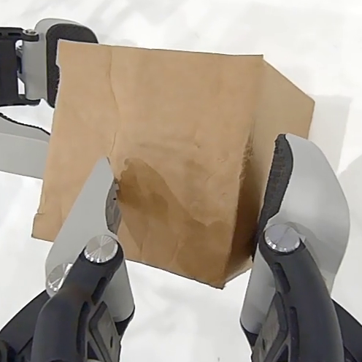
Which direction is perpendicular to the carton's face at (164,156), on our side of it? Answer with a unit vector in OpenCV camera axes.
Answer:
x=-0.41, y=0.05, z=-0.91
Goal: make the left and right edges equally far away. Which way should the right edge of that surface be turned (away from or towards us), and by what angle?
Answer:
turn it away from us by 27°
